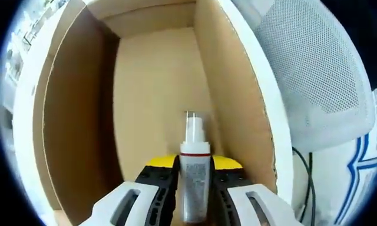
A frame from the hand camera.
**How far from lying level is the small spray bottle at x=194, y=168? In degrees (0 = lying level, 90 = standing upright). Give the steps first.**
Ends: lower x=195, y=222; upper x=194, y=112
Axis, upper to lower (right, down, forward): x=-0.01, y=0.94, z=-0.35
Up: x=0.06, y=-0.17, z=-0.98
Result: 10°

